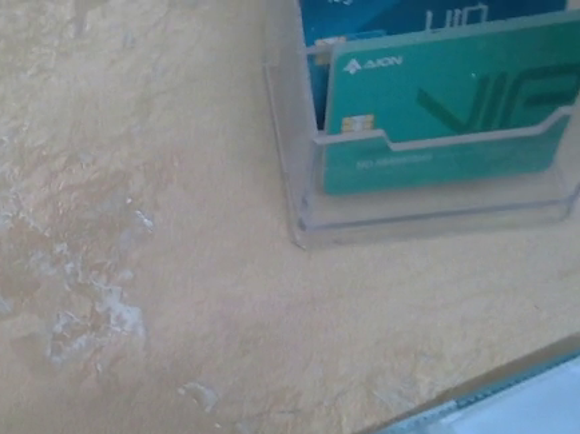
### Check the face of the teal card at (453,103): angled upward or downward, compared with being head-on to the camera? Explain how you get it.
Normal (right, down, forward): x=0.20, y=0.52, z=-0.83
Result: down

